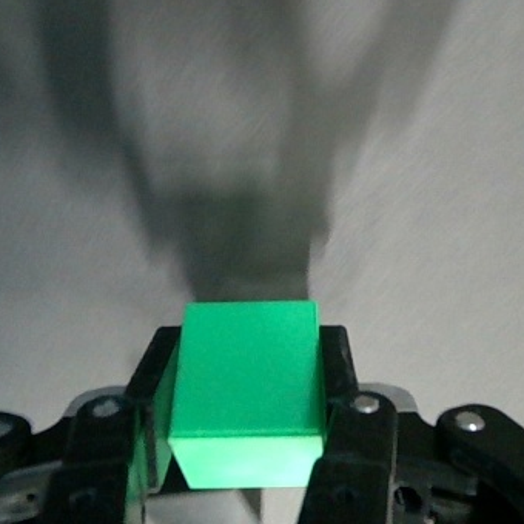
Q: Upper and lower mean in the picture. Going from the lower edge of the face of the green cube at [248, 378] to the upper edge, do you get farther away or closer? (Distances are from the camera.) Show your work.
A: Normal (right, down, forward): [-0.07, -0.62, -0.78]
Result: Farther away
